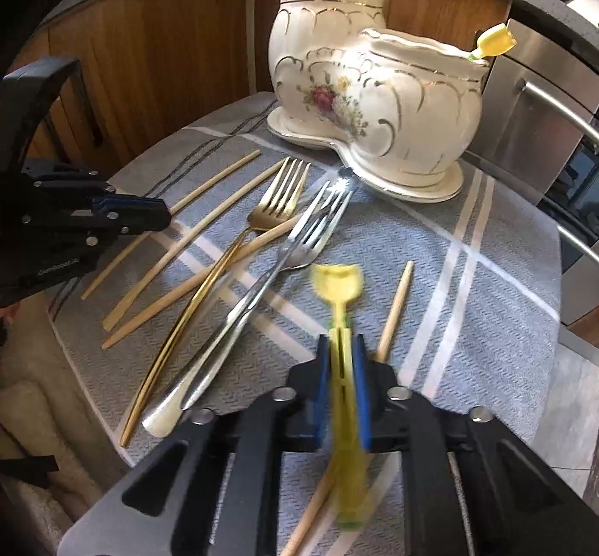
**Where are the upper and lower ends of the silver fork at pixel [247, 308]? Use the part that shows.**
[354, 186] and [153, 435]

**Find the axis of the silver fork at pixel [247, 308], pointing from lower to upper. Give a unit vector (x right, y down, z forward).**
(0.58, -0.72, 0.38)

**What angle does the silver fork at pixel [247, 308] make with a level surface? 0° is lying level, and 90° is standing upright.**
1°

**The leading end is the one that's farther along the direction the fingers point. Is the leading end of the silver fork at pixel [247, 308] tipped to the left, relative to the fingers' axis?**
no

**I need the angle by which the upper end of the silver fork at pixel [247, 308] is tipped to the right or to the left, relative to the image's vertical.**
right by 39°

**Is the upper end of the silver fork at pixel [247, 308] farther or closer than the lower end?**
farther

